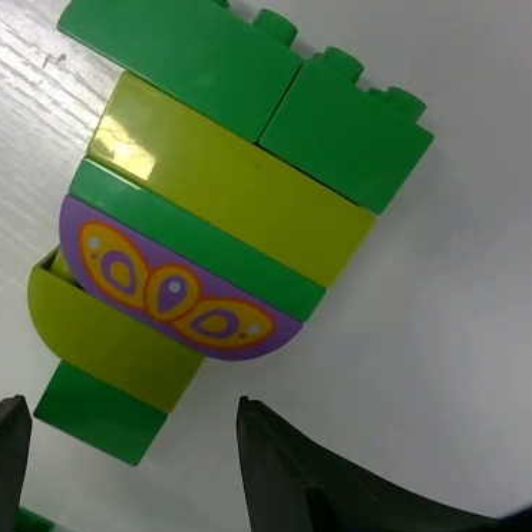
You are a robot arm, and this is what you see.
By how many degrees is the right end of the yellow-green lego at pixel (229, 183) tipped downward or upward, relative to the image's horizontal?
down by 30°
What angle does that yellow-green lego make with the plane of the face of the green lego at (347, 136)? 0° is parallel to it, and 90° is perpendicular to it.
0°
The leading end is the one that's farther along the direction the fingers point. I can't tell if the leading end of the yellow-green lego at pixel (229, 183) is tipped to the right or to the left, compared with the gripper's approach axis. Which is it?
left
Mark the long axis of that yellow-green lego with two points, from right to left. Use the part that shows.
(352, 255) and (104, 111)
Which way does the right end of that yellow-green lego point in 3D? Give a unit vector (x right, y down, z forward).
(0.84, 0.49, 0.22)
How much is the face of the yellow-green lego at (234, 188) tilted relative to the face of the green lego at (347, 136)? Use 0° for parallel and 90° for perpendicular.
1°
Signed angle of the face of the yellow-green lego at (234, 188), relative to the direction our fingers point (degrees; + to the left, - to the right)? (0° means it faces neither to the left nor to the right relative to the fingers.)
6
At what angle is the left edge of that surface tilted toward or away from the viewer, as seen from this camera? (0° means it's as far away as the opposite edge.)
toward by 3°
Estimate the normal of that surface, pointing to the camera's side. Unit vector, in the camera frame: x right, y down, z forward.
(0.10, 0.25, -0.96)
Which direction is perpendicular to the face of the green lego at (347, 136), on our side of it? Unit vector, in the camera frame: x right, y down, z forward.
(0.11, 0.24, -0.97)
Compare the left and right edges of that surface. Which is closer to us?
left
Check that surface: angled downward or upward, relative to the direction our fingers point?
up
